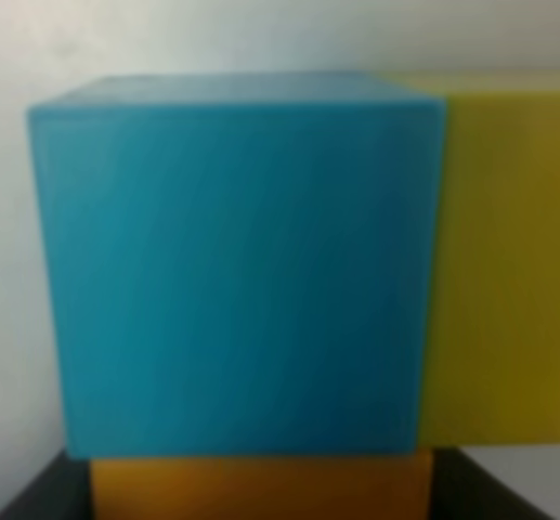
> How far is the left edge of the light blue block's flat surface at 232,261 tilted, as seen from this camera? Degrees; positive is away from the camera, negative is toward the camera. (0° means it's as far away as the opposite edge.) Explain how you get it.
Normal (right, down, forward): (0.12, 0.36, -0.93)
Result: -3
